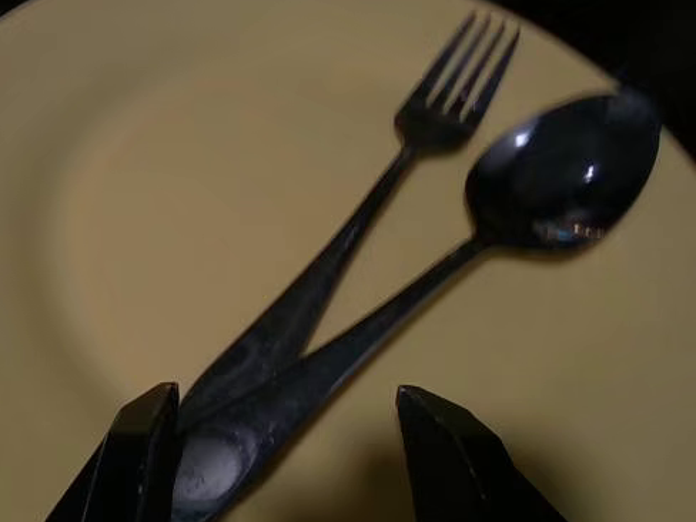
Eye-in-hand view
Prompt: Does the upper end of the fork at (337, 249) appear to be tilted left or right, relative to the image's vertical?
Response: right

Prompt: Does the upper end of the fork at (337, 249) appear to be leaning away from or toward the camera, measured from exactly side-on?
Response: away

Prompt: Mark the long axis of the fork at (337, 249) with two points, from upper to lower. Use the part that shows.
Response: (506, 23) and (194, 440)

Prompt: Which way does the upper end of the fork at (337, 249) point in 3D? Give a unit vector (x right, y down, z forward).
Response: x=0.44, y=-0.62, z=0.64

